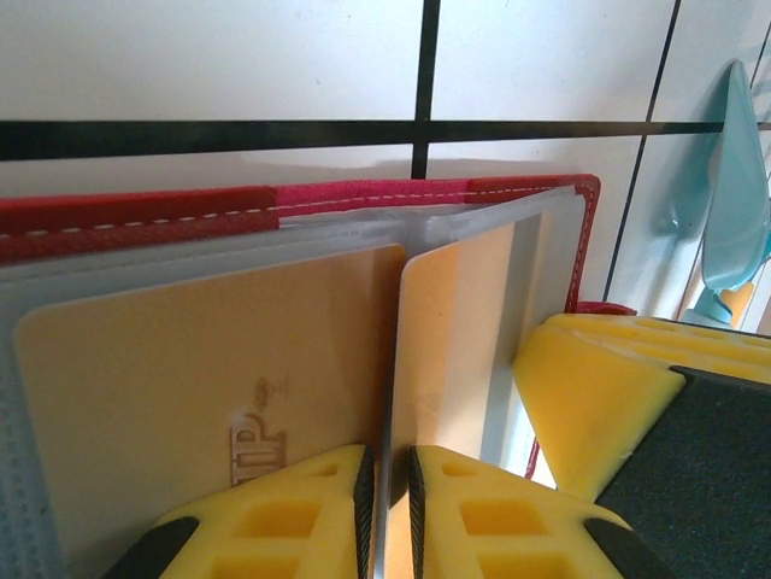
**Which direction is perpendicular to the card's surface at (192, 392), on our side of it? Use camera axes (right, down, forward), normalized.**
(0.66, 0.32, -0.68)

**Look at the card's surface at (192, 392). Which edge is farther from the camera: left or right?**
Right.

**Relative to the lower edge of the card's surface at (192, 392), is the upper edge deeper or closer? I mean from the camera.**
Closer.

